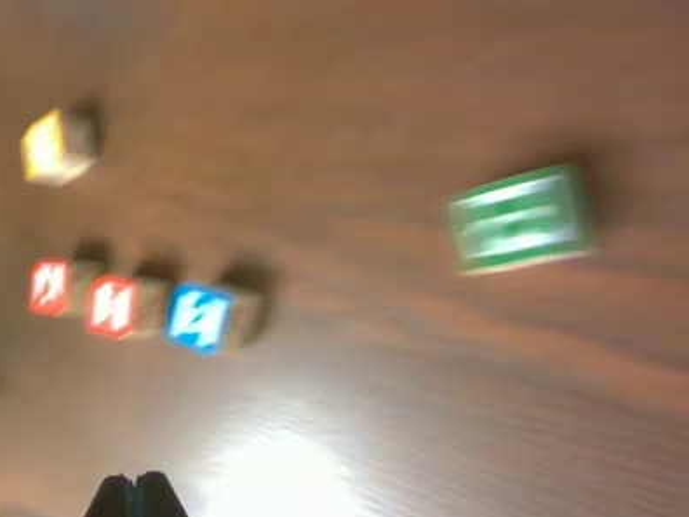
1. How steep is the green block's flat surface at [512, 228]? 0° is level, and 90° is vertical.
6°
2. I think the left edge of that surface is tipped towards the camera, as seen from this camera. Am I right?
no
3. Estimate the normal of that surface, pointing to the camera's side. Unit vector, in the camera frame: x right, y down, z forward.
x=-0.38, y=0.03, z=-0.92
